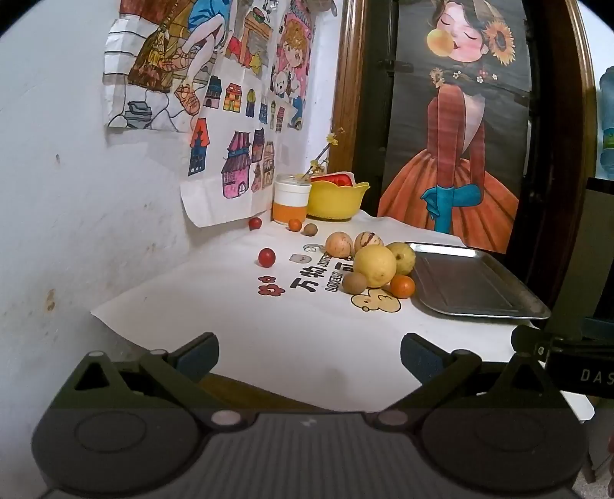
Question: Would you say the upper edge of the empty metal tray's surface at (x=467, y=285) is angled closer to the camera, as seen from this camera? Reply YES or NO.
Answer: NO

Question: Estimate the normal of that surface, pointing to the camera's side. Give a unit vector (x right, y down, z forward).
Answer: (0.04, -0.95, -0.30)

